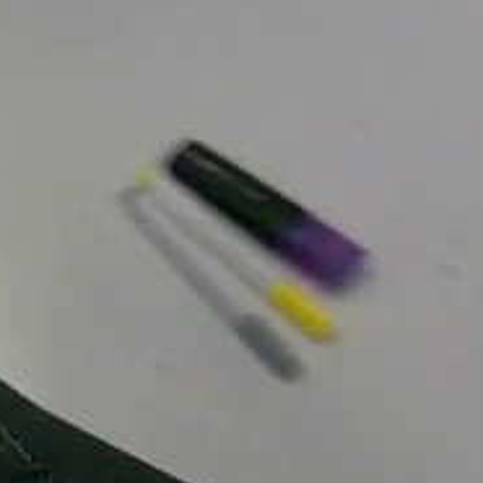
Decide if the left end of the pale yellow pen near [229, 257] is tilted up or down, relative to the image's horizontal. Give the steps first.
Ends: left [131, 183]; right [334, 337]
Result: Up
